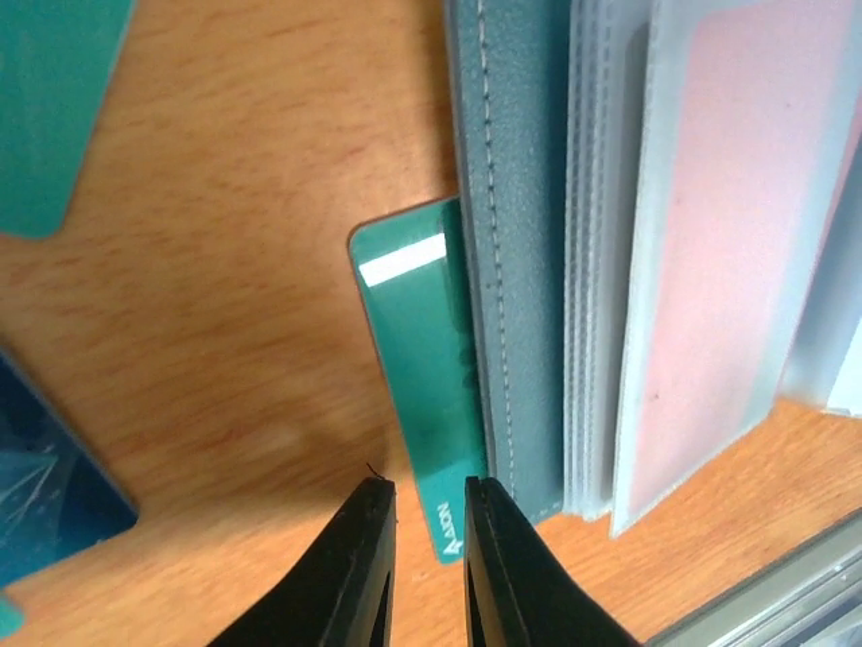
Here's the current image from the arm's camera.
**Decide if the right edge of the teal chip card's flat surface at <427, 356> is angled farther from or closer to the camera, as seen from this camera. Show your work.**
Normal (right, down, forward): [0.40, 0.48, -0.78]
Result: farther

